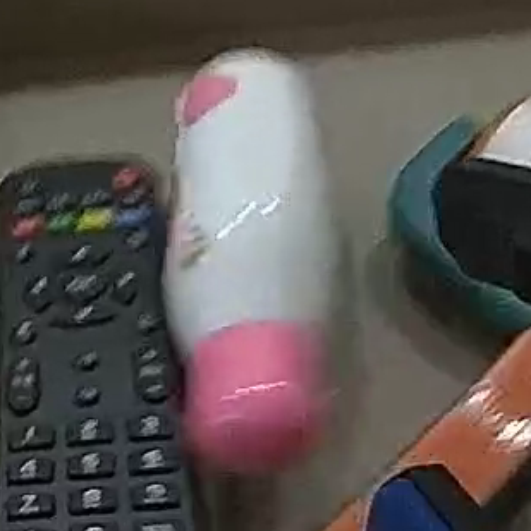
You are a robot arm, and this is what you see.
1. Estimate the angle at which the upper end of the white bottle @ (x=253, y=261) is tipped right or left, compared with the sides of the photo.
Left by 3 degrees.
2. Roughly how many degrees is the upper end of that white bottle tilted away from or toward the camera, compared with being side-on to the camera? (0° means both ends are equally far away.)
Away by 32 degrees.
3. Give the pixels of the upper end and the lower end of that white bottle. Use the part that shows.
(x=236, y=50) and (x=261, y=472)
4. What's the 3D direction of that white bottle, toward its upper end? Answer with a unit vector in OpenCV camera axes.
x=-0.06, y=-0.86, z=0.50
